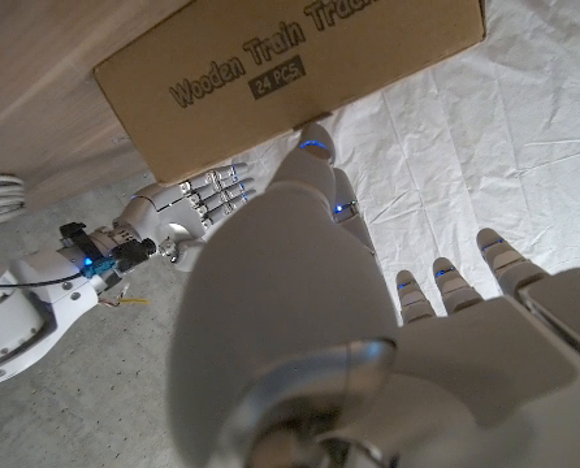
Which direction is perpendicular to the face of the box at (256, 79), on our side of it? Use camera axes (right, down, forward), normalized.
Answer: (-0.33, 0.41, -0.85)
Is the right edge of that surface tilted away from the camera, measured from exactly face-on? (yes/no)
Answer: no
